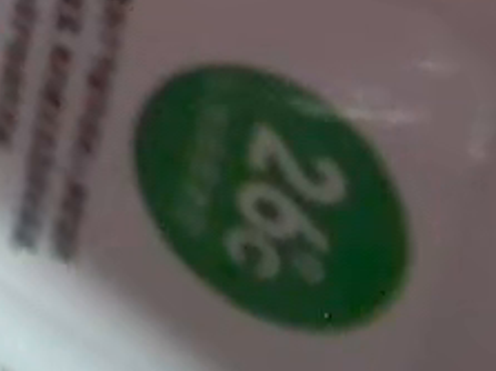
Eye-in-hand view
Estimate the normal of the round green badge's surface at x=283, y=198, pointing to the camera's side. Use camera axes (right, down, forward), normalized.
(-0.34, 0.44, -0.83)

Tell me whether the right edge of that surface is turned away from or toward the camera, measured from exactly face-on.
Toward

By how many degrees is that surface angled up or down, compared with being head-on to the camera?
28 deg down

